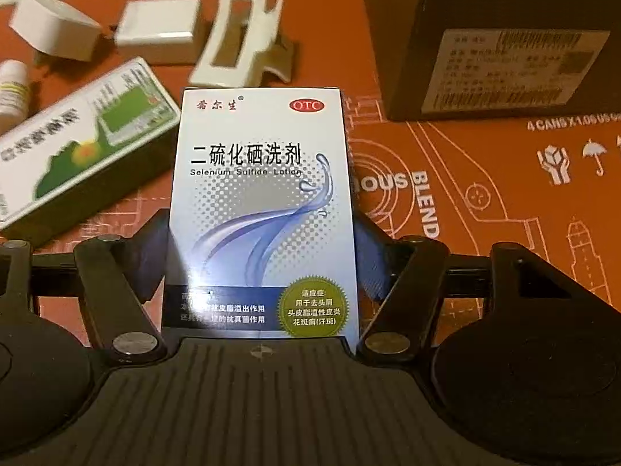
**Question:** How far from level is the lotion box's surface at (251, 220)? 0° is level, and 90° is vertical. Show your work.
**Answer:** Normal (right, down, forward): x=0.08, y=-0.25, z=-0.96
Up: x=0.04, y=-0.32, z=-0.95
Result: 4 degrees

